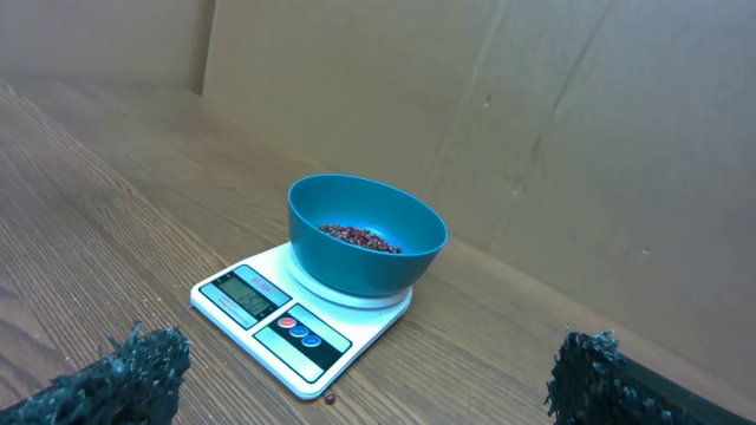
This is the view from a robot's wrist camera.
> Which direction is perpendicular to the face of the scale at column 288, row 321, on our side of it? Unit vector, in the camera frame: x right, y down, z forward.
(0.23, -0.84, -0.49)
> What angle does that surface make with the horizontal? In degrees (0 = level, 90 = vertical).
7°
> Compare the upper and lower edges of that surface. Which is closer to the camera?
Lower
